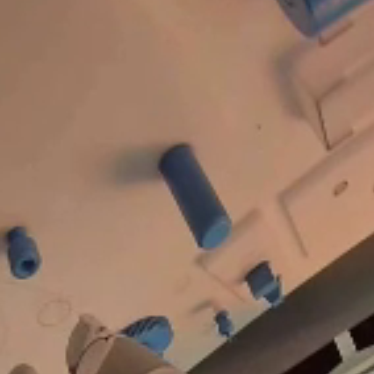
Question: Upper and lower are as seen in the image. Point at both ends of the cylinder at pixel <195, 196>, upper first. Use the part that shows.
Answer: <167, 151> and <221, 242>

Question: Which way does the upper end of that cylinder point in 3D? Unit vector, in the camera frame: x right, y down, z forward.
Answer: (-0.49, -0.67, 0.56)

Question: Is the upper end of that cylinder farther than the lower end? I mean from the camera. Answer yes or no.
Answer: Yes.

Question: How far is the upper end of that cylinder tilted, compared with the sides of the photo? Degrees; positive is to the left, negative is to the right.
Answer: 31

